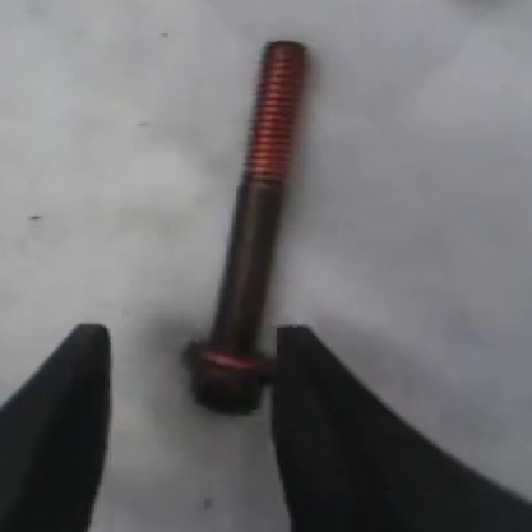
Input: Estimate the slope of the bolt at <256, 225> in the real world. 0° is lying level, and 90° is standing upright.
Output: 1 degree
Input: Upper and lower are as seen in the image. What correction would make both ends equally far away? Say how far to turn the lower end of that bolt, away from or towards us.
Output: turn it towards us by 7 degrees
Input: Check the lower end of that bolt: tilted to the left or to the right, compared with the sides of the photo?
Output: left
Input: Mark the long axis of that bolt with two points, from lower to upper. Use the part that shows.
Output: <220, 411> and <291, 41>
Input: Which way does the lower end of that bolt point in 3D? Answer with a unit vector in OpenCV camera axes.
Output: x=-0.19, y=0.97, z=0.17
